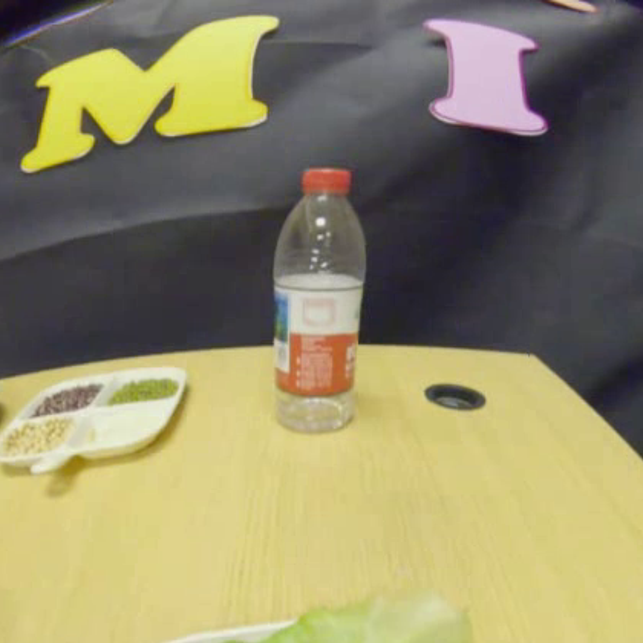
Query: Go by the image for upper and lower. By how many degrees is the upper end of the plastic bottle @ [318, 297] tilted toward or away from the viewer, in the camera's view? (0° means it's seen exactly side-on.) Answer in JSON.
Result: {"direction": "toward", "degrees": 7}
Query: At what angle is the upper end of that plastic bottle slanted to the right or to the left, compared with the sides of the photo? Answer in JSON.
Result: {"direction": "right", "degrees": 3}
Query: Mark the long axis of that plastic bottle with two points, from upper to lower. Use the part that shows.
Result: [326, 168] and [314, 432]
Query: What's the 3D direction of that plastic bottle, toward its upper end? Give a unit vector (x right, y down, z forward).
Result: (0.02, -0.98, -0.17)
